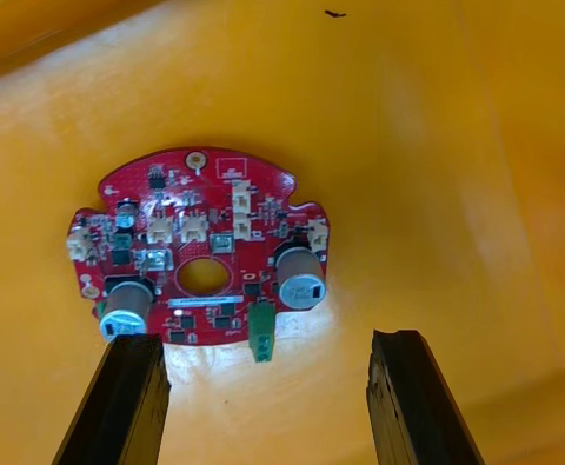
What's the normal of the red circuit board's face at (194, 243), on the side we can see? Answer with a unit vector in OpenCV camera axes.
x=0.10, y=0.61, z=-0.78
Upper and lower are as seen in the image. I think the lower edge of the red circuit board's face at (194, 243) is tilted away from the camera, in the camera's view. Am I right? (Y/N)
Y
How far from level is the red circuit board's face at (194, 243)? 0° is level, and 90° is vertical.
8 degrees
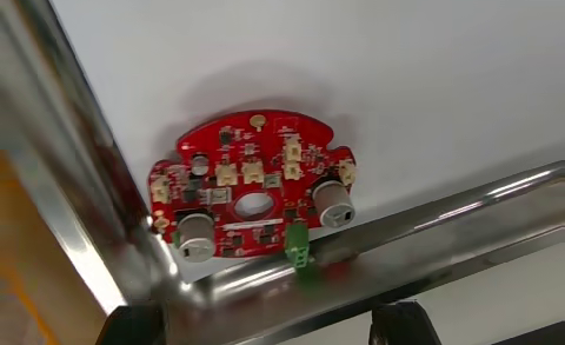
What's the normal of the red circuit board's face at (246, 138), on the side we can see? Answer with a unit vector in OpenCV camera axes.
x=0.20, y=0.67, z=-0.71
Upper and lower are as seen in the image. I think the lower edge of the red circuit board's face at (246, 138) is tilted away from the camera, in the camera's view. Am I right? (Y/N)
Y
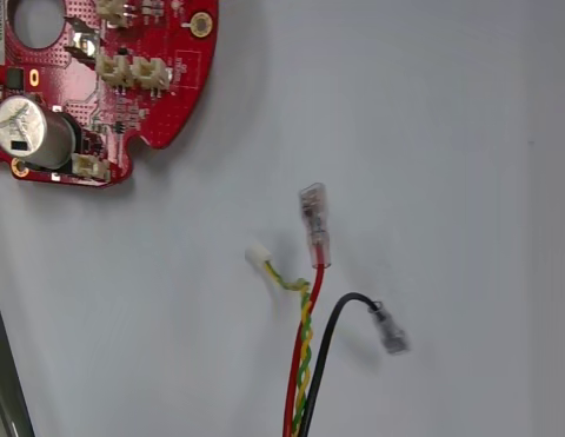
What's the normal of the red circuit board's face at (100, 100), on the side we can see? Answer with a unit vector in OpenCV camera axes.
x=-0.12, y=-0.10, z=-0.99
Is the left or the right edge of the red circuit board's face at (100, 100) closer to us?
the right edge
